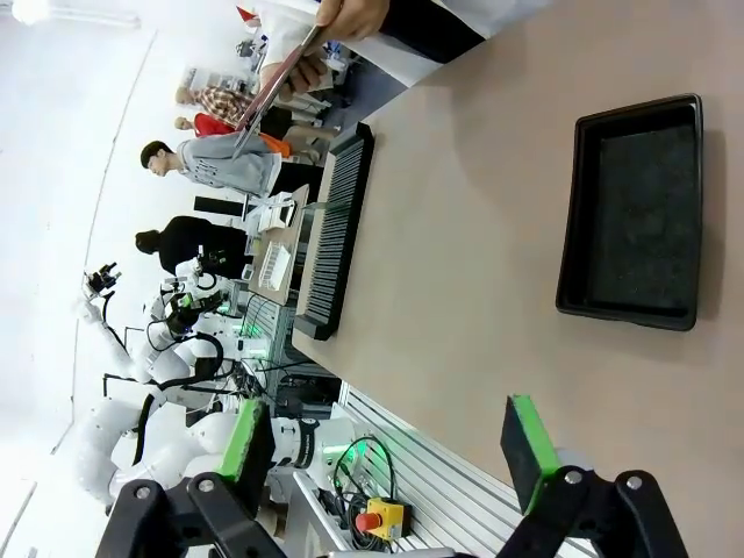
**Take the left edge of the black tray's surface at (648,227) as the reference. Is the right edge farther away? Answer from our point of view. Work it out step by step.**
Normal (right, down, forward): [-0.89, -0.20, -0.41]
Result: No.

